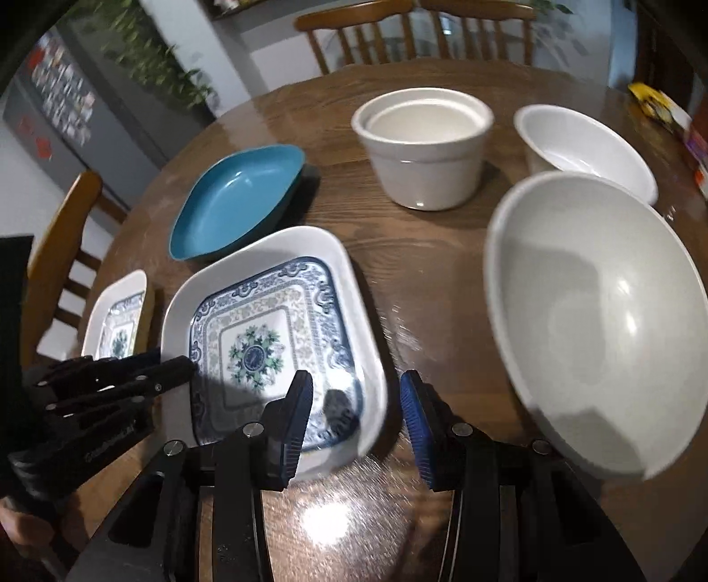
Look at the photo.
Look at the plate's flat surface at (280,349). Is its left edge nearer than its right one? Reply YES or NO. NO
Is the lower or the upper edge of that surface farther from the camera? the upper edge
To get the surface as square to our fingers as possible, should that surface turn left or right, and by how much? turn it 18° right
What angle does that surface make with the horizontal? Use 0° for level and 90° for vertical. 2°
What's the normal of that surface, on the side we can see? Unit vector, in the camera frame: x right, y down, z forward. [-0.25, -0.42, -0.87]
